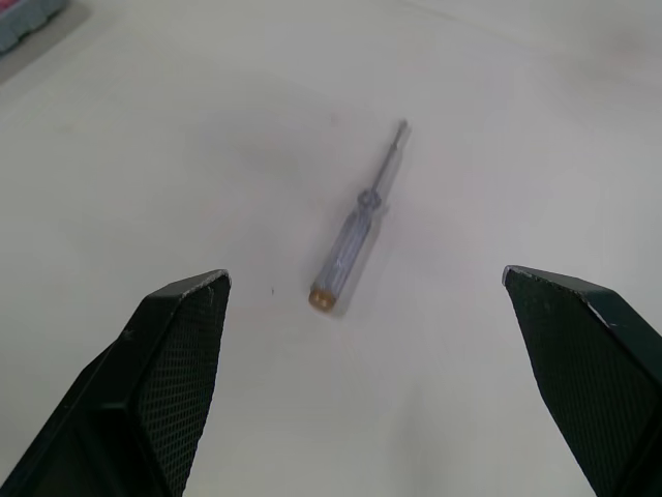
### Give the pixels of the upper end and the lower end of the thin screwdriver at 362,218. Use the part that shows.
409,122 and 317,309

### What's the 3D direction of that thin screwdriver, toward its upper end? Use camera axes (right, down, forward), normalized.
[0.40, -0.77, 0.50]

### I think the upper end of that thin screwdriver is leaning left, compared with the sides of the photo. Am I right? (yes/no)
no

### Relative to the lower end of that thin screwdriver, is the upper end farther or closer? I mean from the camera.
farther

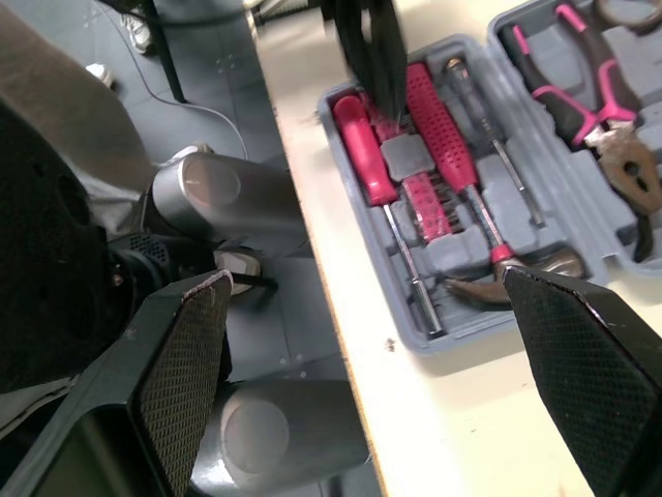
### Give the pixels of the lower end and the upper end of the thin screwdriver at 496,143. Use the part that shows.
543,226 and 448,61

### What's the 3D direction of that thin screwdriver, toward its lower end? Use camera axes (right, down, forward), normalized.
[0.28, 0.87, -0.40]

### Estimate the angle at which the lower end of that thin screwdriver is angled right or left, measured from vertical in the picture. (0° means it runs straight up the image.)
30 deg right

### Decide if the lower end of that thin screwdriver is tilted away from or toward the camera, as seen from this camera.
toward

